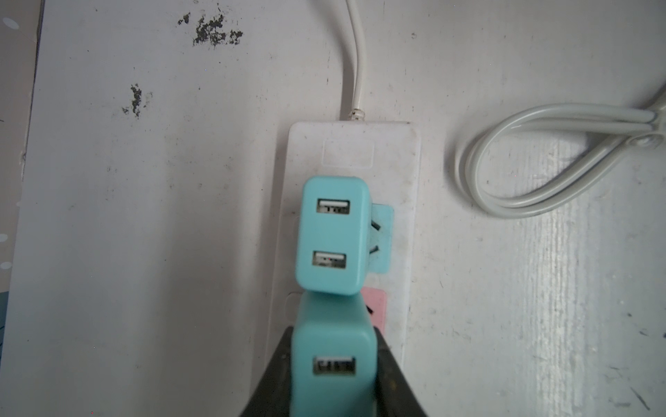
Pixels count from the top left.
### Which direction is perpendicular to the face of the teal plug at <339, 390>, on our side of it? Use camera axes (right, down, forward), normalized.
[-0.01, -0.01, -1.00]

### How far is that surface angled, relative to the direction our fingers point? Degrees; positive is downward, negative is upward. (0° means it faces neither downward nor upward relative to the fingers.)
-28

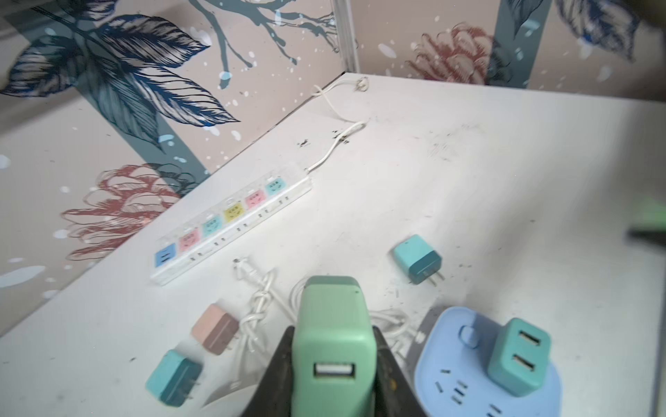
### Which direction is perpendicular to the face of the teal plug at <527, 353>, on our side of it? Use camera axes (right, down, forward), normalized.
[-0.25, -0.63, -0.73]

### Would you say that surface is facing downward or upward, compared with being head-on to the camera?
Up

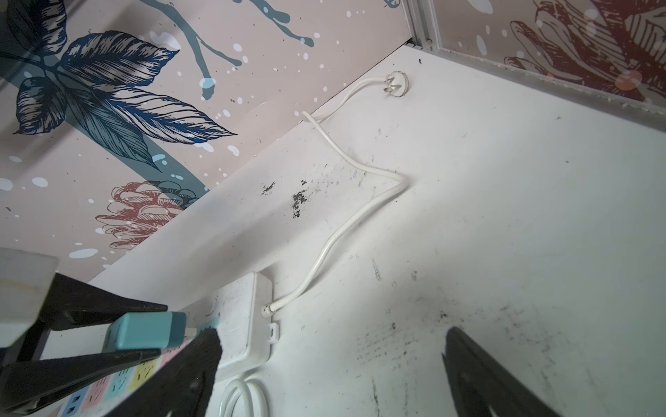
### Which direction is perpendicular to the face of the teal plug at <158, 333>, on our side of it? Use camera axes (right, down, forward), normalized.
[0.82, -0.44, -0.37]

